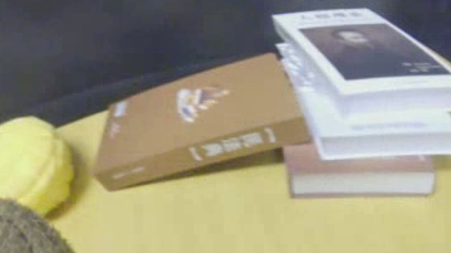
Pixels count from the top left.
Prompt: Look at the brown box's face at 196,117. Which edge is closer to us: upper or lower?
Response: Lower.

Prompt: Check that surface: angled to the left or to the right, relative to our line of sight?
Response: Left.

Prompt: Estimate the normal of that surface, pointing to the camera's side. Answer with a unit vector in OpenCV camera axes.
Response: (-0.35, -0.74, -0.58)

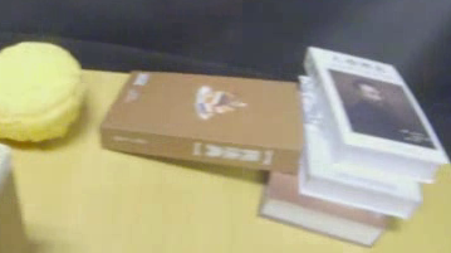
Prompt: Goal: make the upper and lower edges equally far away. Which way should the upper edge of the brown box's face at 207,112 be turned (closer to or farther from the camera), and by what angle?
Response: Turn it 55 deg closer to the camera.

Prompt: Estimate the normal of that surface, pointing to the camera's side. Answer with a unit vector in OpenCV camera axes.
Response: (0.04, -0.80, -0.60)

